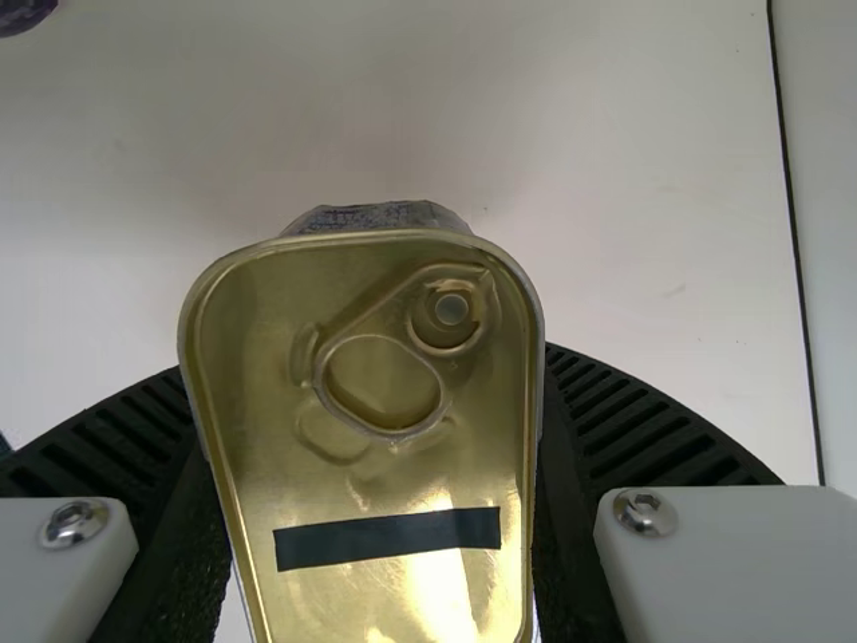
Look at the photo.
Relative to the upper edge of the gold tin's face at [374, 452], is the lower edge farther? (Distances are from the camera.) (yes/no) yes
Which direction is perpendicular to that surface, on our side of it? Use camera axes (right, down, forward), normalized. x=0.06, y=0.23, z=-0.97
